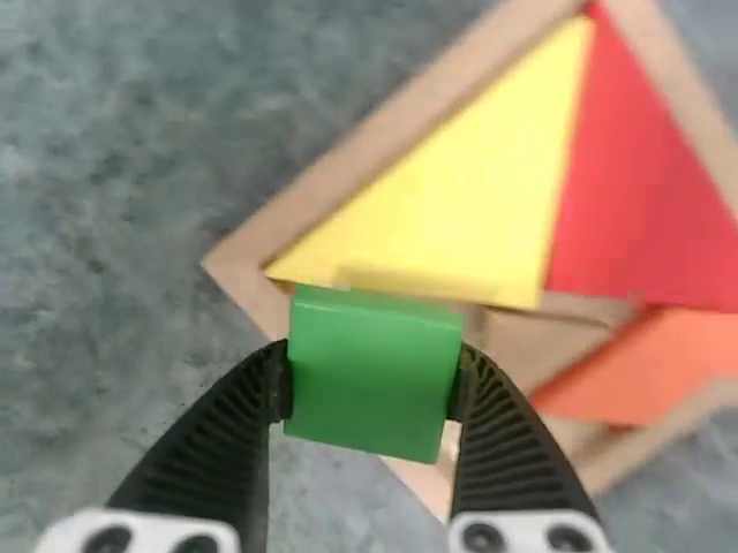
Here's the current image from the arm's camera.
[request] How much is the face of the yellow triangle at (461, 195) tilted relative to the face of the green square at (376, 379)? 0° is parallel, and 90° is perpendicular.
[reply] 7°
